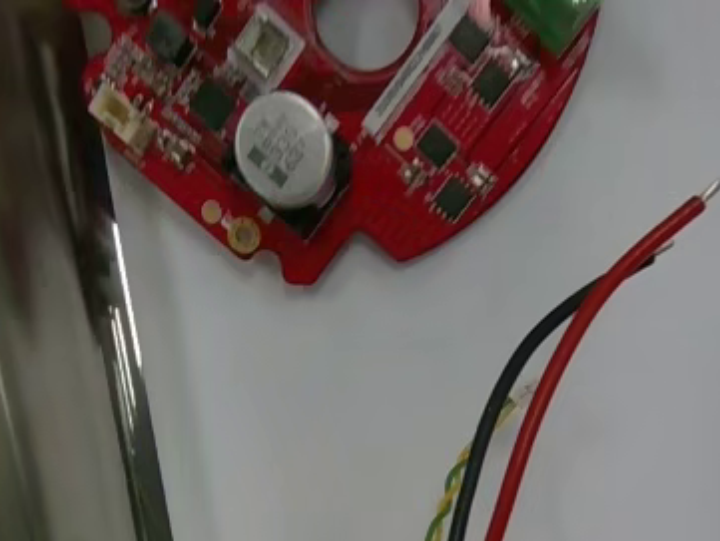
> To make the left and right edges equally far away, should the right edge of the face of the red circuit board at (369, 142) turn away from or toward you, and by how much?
turn it 3° away from me
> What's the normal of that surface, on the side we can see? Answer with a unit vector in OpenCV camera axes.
x=-0.07, y=-0.05, z=-1.00
